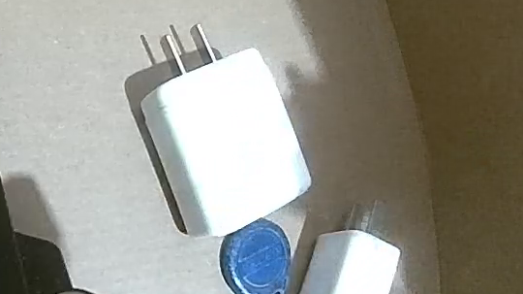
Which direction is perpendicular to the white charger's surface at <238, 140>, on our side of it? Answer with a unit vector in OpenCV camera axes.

(0.48, -0.19, -0.86)

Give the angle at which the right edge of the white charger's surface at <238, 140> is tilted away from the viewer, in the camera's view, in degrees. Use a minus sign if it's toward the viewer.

27

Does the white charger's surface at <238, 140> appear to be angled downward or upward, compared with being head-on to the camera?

Up.

